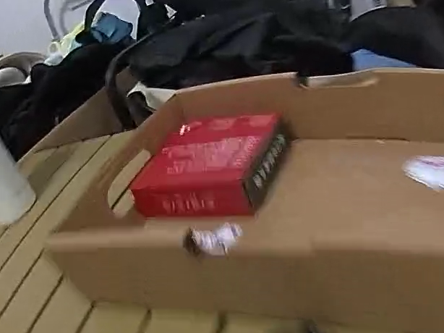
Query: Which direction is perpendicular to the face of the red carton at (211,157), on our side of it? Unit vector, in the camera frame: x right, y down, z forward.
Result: [-0.33, -0.80, -0.50]
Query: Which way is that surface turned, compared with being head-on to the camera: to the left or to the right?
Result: Left.
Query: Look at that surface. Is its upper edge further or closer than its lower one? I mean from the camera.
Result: Further.
